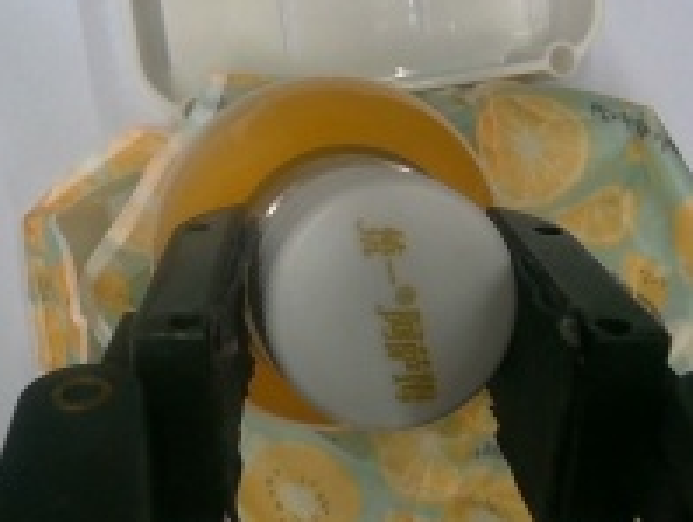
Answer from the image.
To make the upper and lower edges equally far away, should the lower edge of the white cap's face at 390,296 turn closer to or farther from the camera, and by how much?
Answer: turn it 6 degrees closer to the camera
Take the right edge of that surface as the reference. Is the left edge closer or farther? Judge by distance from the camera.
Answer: closer
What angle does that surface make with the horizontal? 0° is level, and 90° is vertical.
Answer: 8 degrees
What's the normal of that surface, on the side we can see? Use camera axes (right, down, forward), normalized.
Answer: [0.14, 0.07, -0.99]
